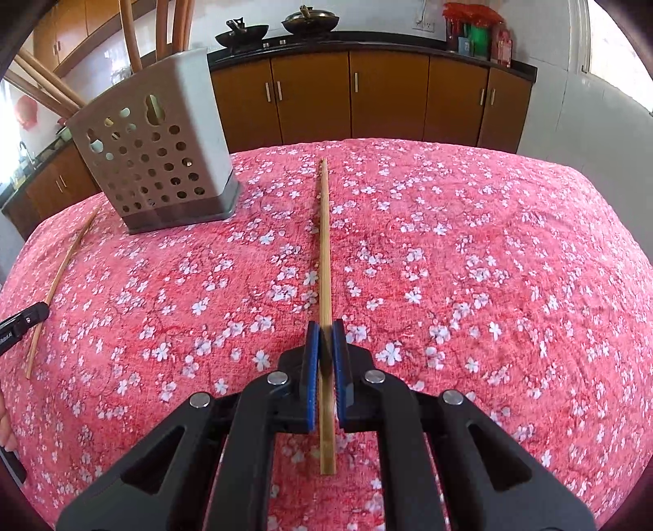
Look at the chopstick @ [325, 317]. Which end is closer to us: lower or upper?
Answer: The lower end
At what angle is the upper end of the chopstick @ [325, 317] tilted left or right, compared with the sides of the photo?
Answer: 0°
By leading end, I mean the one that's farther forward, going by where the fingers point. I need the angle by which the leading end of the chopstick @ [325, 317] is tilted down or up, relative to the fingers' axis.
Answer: 36° up
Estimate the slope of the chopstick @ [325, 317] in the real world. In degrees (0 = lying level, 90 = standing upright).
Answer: 1°
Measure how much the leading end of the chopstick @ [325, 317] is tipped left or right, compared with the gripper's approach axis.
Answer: 1° left
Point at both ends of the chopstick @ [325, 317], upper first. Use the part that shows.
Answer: [324, 158] and [327, 474]
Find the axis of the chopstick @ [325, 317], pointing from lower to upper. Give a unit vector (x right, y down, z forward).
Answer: [-0.01, -0.78, 0.63]
